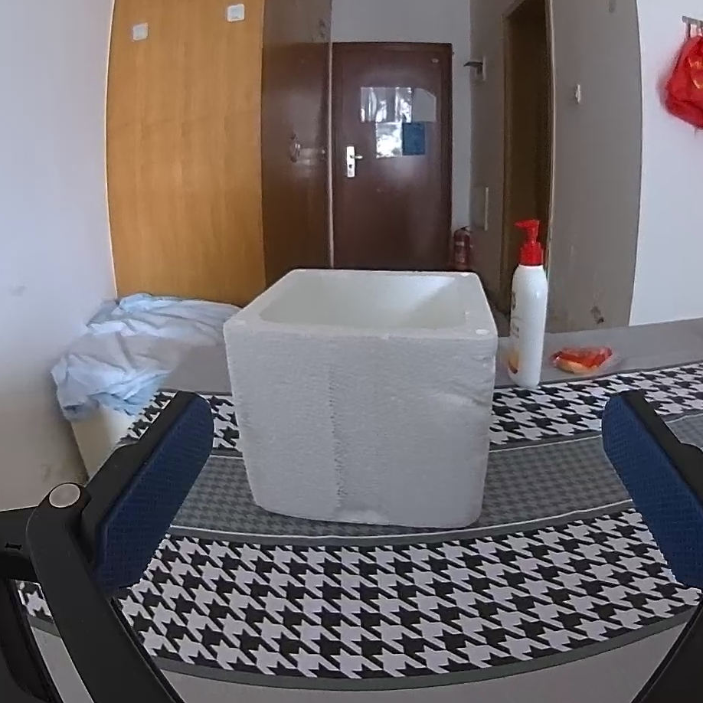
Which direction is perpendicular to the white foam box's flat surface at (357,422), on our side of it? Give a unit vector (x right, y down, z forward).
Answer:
[-0.17, 0.39, -0.91]
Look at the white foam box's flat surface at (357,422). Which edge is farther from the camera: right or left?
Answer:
Left
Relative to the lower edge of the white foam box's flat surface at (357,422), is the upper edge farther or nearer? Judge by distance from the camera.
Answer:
Nearer
